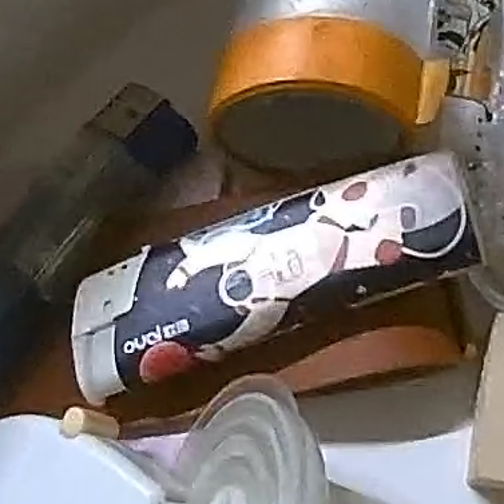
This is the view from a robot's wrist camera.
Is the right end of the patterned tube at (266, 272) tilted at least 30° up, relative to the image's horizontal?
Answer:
No
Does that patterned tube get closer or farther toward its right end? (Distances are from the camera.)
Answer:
Closer
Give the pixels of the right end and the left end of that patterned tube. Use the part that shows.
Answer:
(470, 201) and (69, 357)
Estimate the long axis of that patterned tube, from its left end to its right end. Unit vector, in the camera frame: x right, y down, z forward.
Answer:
[0.93, -0.34, -0.16]
